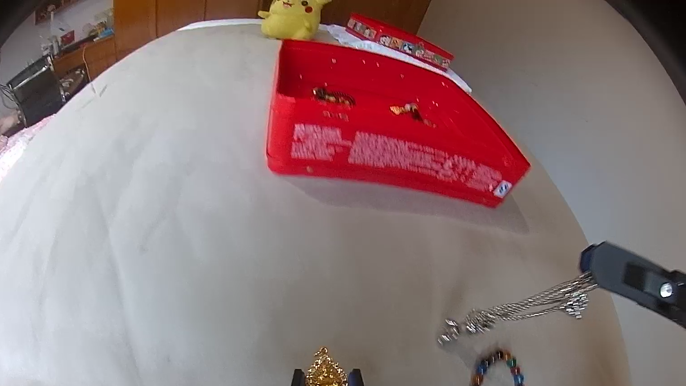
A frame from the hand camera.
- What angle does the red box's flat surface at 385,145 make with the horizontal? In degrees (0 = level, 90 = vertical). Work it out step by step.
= Normal (right, down, forward): x=0.14, y=0.68, z=-0.72
Up: x=0.26, y=-0.71, z=-0.65
Result: 89°
